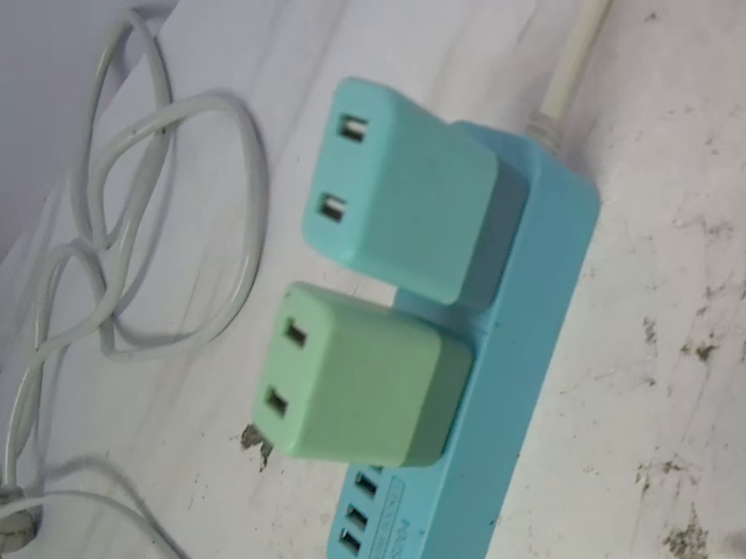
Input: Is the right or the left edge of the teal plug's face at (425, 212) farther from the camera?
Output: the right edge
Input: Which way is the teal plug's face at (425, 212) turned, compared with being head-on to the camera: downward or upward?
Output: downward
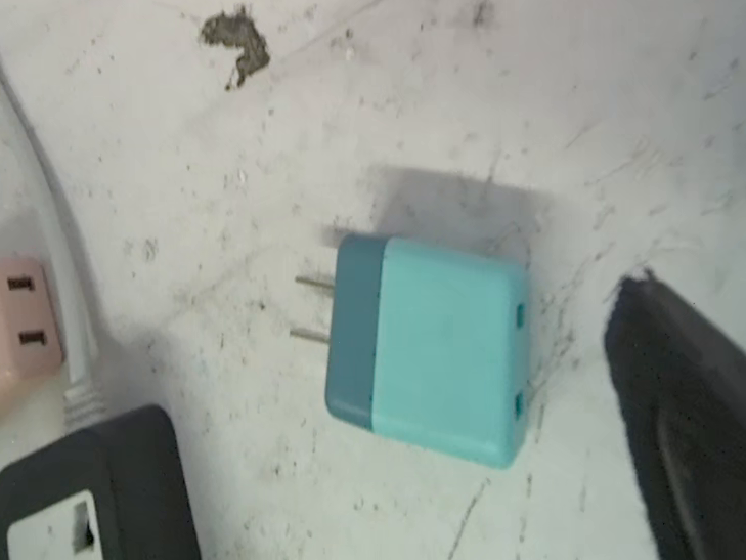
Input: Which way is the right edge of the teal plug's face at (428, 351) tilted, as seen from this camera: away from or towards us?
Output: towards us
